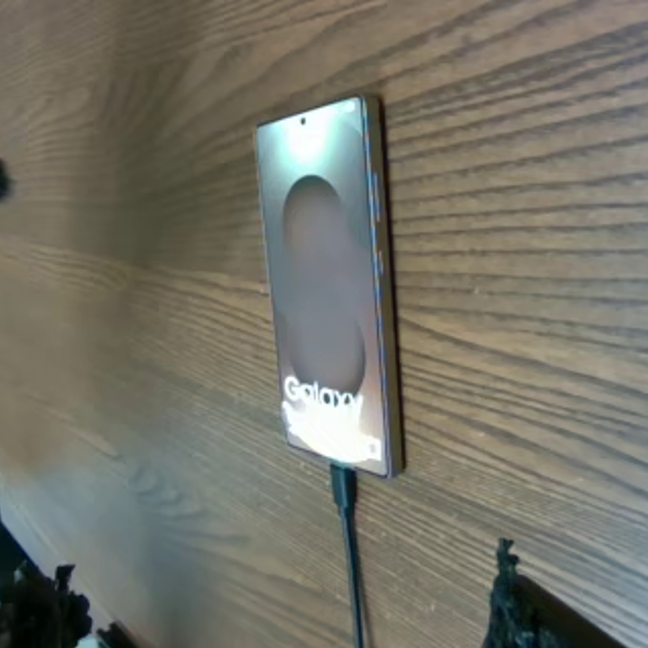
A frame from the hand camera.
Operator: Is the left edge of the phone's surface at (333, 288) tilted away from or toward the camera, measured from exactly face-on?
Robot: away from the camera
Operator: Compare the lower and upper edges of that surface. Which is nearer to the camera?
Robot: the upper edge
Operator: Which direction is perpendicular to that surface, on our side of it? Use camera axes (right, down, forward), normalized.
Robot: x=-0.76, y=0.16, z=-0.63
